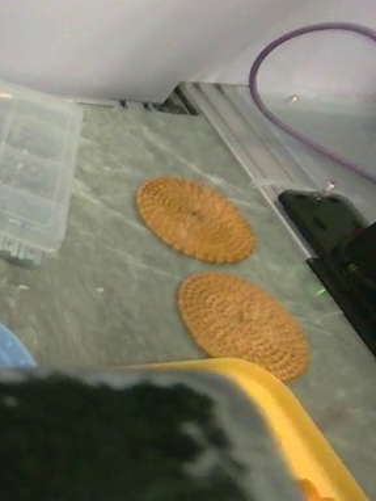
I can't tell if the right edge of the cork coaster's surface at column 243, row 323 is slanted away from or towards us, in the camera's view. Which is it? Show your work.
Normal (right, down, forward): x=0.48, y=-0.63, z=-0.61
Result: away from us
